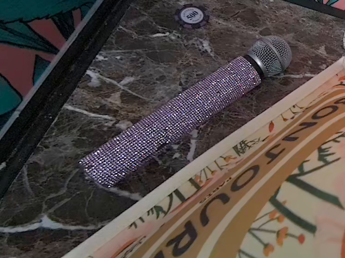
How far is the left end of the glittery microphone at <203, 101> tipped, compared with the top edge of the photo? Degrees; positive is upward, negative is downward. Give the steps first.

Ends: left <91, 178>; right <287, 43>
Result: -34

